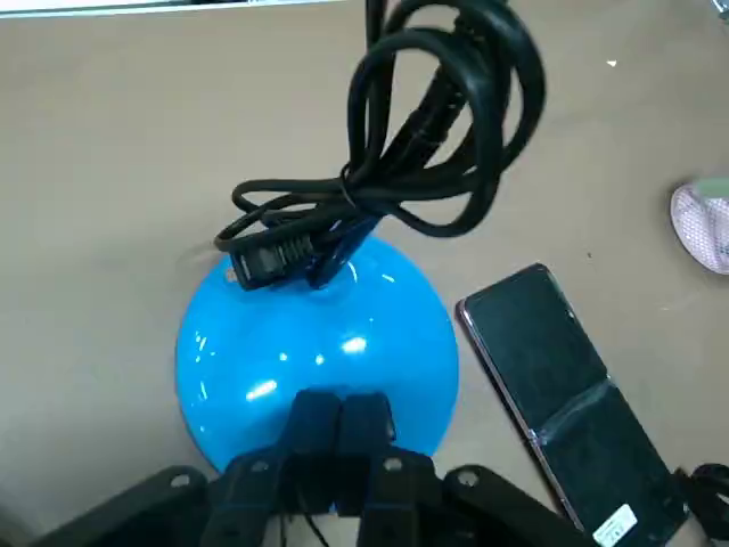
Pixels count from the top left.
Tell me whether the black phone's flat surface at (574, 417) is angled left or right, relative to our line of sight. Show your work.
Normal (right, down, forward): (0.30, -0.36, -0.89)
Result: Right
